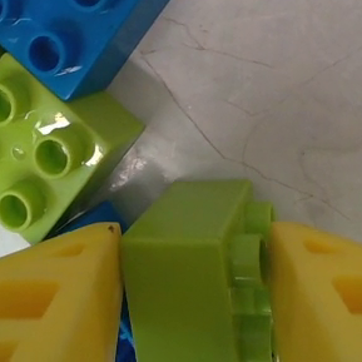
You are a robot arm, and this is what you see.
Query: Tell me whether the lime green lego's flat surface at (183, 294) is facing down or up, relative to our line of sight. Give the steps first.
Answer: Normal (right, down, forward): (-0.27, 0.39, -0.88)
Result: down
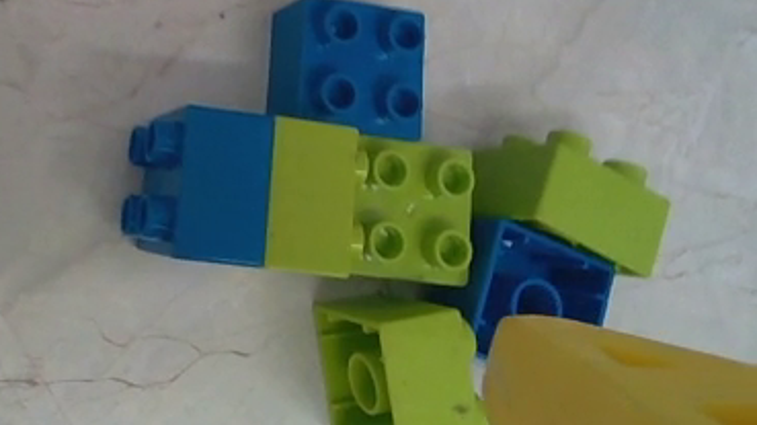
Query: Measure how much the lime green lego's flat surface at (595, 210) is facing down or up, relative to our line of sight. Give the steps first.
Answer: Normal (right, down, forward): (0.53, 0.04, -0.85)
Result: 1 deg down
